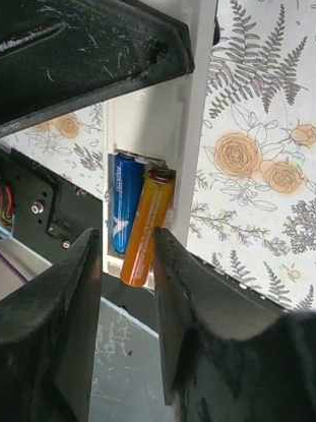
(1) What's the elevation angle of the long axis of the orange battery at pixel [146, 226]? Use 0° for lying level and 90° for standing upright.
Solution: 4°
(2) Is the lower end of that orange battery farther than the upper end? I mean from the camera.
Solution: yes
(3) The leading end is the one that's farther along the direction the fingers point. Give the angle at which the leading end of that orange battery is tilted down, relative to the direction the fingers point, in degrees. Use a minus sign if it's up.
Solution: -68
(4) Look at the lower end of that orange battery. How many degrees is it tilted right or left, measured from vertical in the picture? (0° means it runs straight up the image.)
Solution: 16° left
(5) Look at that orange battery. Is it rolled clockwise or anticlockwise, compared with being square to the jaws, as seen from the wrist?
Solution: clockwise
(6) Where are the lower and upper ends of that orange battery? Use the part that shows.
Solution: [130, 285] and [162, 169]
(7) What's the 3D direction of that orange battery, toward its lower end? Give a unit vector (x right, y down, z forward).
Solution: (-0.24, 0.83, 0.50)
